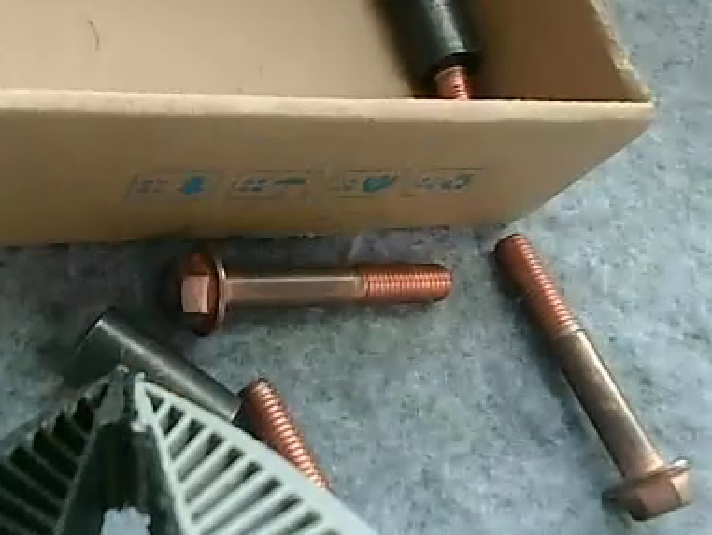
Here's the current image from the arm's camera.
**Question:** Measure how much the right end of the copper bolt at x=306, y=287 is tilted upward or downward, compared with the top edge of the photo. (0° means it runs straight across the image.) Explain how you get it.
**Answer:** Ends: right x=450, y=281; left x=169, y=293
Result: upward by 3°

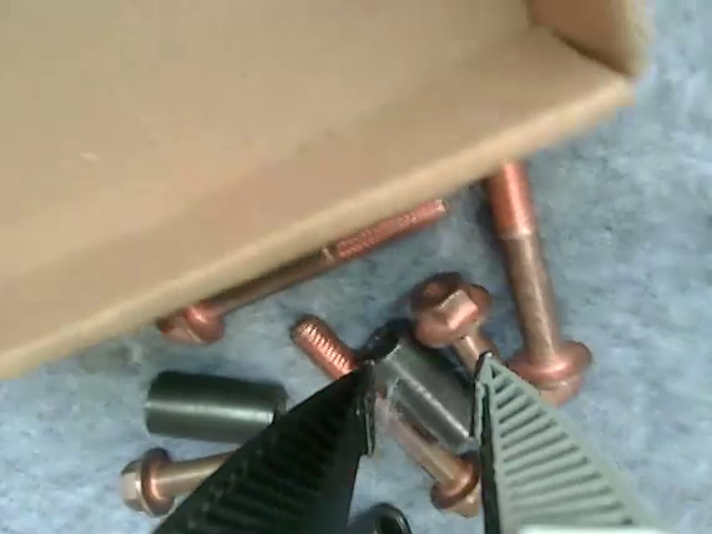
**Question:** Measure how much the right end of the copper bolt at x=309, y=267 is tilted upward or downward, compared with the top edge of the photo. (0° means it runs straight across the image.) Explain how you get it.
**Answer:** Ends: right x=445, y=202; left x=162, y=336
Result: upward by 25°

